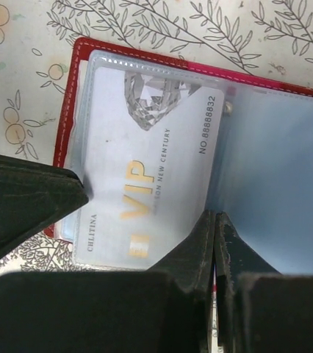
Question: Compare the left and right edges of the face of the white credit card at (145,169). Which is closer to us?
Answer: right

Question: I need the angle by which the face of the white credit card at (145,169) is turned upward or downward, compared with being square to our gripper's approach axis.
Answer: up by 39°

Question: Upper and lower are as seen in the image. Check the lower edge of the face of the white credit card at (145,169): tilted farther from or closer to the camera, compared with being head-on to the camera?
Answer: farther

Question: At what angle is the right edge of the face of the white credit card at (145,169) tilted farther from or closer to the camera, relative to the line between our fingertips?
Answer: closer by 5°

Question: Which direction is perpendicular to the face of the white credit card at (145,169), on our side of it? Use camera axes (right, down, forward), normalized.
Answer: x=-0.27, y=0.18, z=-0.95

